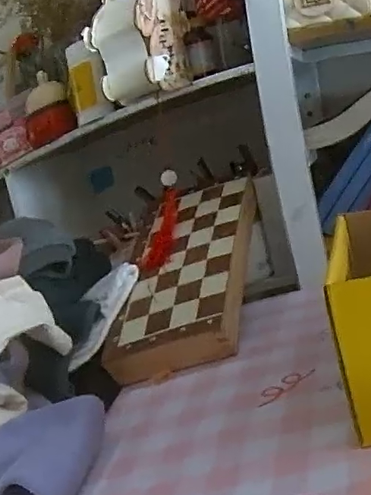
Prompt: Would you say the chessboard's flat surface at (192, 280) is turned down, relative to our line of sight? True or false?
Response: False.

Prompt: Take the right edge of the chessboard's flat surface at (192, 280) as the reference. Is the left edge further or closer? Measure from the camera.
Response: Further.

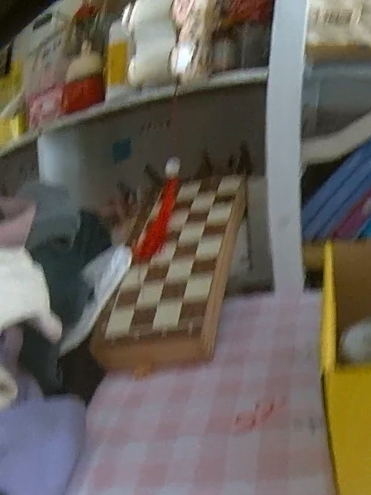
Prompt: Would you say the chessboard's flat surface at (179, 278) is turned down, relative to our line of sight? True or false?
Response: False.

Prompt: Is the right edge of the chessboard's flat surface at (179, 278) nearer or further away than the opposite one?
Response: Nearer.

